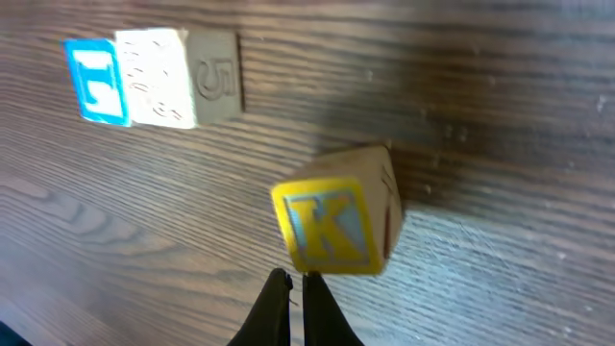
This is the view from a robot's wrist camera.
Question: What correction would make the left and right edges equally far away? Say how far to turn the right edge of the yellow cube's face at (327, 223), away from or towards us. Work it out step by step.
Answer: Normal (right, down, forward): (-0.38, 0.30, -0.88)
Result: turn it 21 deg away from us

